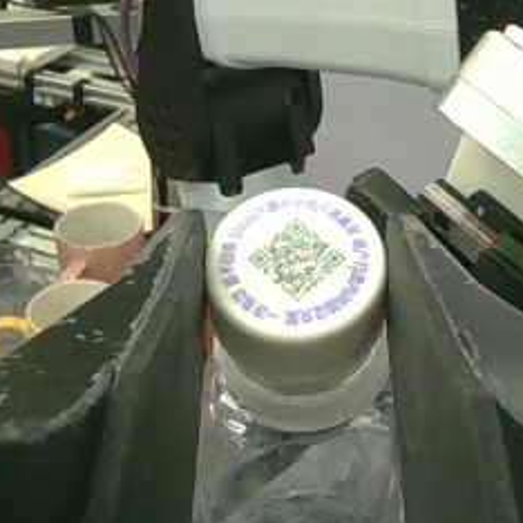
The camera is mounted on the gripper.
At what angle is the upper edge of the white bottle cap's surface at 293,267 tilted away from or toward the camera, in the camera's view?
away by 30°

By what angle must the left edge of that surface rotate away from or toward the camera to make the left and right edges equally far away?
turn it toward the camera by 1°

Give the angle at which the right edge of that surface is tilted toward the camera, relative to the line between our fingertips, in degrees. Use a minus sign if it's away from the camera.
0

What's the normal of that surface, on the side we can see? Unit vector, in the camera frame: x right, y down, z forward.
x=-0.05, y=-0.50, z=-0.86

